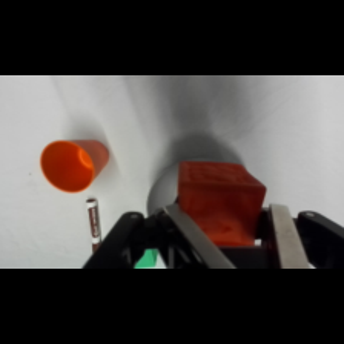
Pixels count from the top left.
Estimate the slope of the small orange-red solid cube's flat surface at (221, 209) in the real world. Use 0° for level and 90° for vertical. 5°
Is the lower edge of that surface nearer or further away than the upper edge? further away
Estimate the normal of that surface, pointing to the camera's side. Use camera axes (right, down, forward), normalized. x=0.01, y=0.25, z=-0.97
